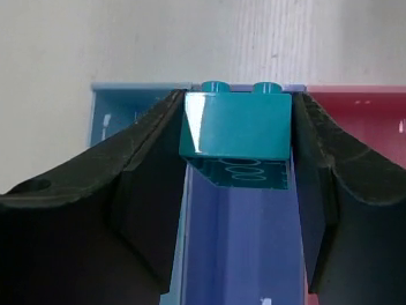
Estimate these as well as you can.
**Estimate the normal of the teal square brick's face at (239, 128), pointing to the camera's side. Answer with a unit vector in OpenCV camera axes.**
[-0.21, -0.18, -0.96]

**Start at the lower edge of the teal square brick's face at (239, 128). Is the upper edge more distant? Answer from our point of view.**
yep

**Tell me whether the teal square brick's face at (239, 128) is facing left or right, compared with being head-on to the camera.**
left

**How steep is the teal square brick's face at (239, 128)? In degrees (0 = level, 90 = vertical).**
10 deg

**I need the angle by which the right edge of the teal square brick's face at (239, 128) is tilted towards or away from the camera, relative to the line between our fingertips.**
6 deg towards

